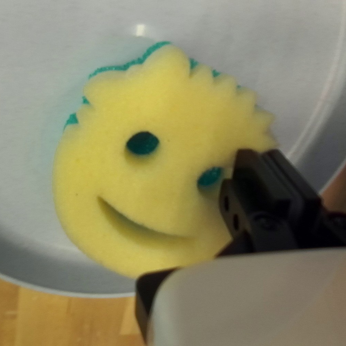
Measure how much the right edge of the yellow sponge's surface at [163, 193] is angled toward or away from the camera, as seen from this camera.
away from the camera by 10 deg
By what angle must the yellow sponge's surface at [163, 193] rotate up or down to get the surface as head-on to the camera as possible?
turn it up by 22 deg
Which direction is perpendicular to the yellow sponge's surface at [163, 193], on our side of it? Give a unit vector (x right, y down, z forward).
(0.18, 0.32, -0.93)
